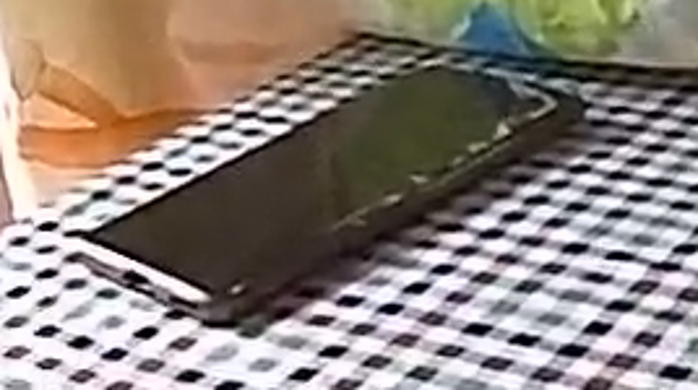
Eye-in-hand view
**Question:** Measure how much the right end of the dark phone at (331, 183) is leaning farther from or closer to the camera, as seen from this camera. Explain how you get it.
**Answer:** Ends: right (564, 67); left (104, 303)
Axis, left to right (right, down, forward): (0.74, -0.37, 0.56)
Result: farther by 35 degrees

